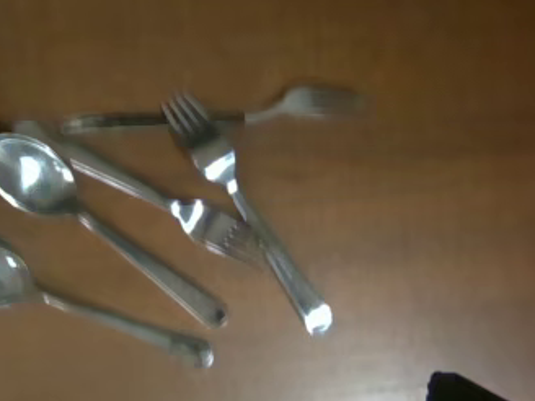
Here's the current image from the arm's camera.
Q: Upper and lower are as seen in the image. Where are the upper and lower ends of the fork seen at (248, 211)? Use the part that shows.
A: (174, 98) and (326, 330)
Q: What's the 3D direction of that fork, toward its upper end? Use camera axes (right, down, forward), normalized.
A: (-0.54, -0.83, -0.12)
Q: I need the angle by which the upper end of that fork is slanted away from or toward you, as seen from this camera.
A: 8° toward
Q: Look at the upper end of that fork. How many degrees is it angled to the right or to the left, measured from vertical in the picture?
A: 33° left
